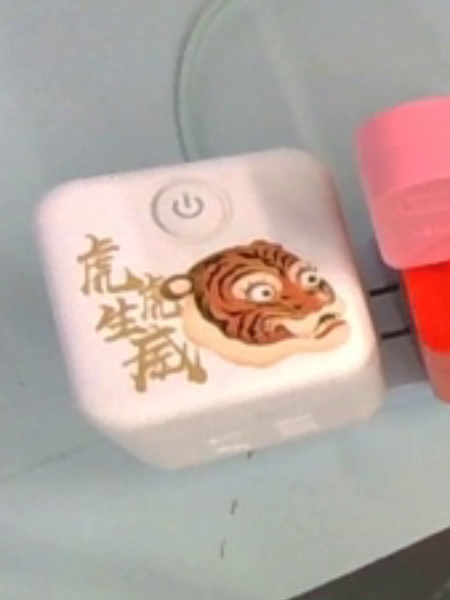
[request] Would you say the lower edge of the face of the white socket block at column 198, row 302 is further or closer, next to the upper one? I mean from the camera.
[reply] closer
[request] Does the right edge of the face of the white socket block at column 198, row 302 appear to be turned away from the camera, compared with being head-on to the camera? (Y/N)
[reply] N
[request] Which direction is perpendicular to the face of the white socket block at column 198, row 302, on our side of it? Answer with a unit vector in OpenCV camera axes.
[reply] x=-0.15, y=-0.27, z=-0.95
